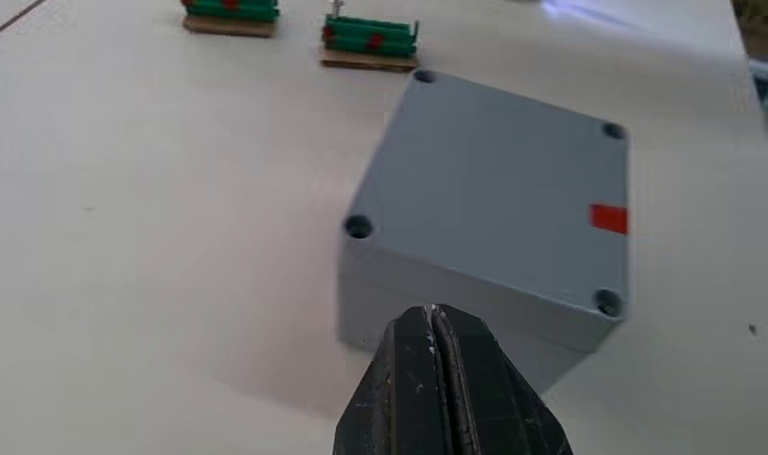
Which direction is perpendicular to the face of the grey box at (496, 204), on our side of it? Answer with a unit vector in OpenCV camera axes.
x=0.12, y=-0.65, z=-0.75

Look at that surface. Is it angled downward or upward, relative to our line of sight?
Up

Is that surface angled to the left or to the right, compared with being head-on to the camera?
Right

